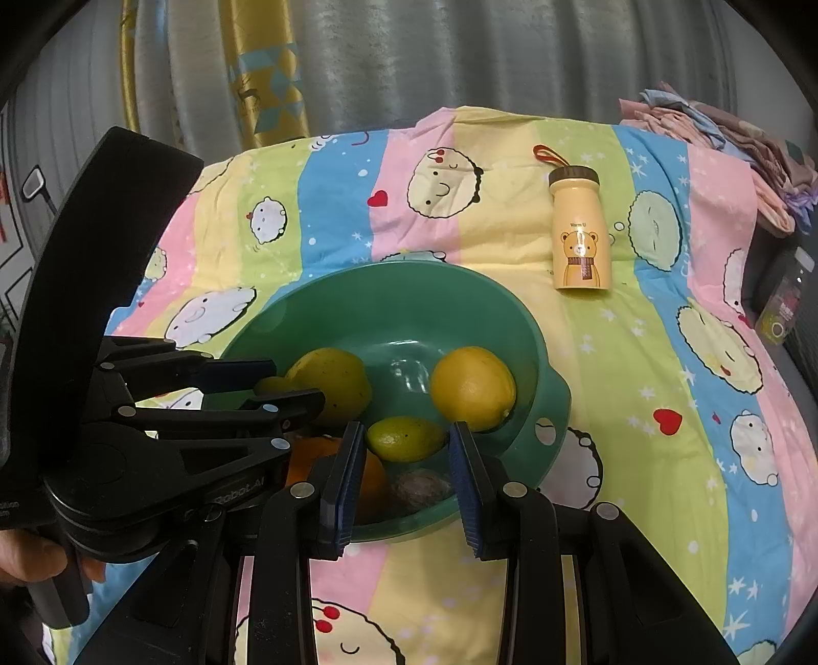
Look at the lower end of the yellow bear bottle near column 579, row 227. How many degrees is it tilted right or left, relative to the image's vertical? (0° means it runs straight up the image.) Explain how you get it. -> Ends: lower column 584, row 288; upper column 570, row 165
Result: 6 degrees right
